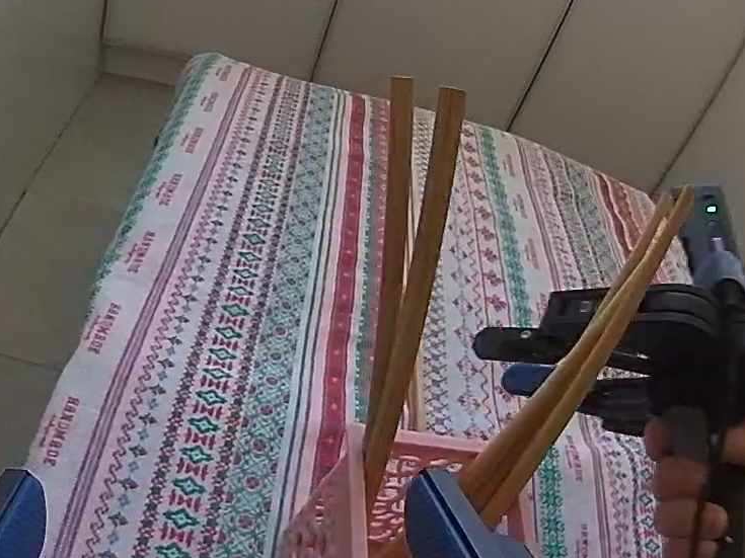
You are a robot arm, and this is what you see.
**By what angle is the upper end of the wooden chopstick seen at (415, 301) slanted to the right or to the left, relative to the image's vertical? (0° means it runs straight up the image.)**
to the right by 12 deg

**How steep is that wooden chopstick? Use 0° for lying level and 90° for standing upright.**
63 deg

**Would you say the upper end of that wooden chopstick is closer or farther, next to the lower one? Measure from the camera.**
closer

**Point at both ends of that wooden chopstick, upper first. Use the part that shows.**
(455, 88) and (361, 511)

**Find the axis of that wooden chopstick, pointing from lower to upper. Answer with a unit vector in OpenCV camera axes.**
x=0.18, y=-0.94, z=-0.30

